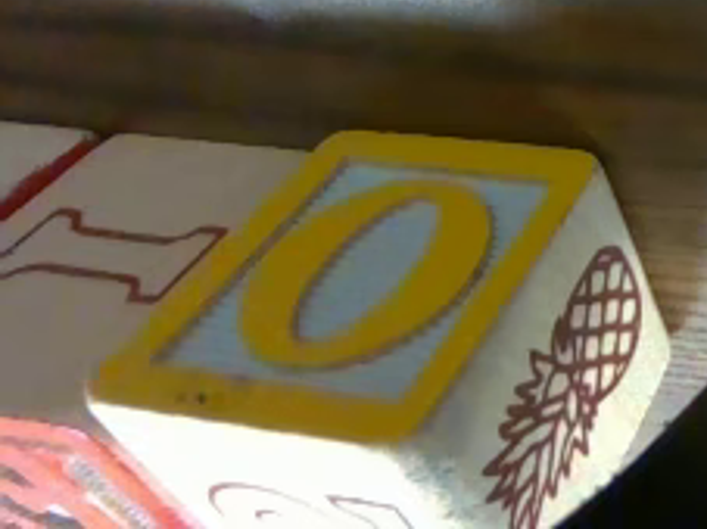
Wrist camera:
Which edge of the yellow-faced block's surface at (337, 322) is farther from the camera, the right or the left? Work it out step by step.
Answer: Normal (right, down, forward): [-0.38, -0.64, -0.67]
Result: left
